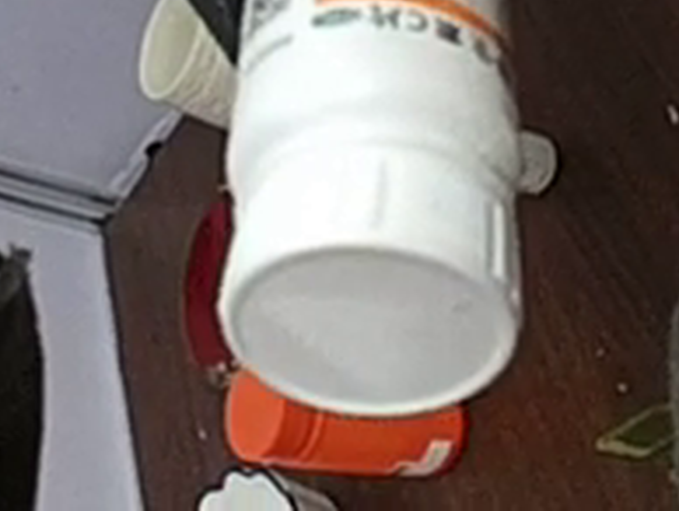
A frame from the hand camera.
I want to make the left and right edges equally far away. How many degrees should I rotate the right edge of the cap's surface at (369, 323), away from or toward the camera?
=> Turn it 5 degrees away from the camera.
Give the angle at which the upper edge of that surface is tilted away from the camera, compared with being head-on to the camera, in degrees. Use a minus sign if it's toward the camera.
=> -51
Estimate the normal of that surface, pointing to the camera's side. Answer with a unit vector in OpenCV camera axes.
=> (-0.08, 0.74, -0.67)
